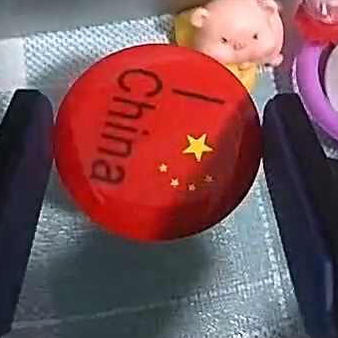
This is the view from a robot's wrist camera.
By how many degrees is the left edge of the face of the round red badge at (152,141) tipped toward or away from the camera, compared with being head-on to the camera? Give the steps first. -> Normal (right, down, forward): (-0.05, -0.26, -0.96)
Result: 4° away from the camera
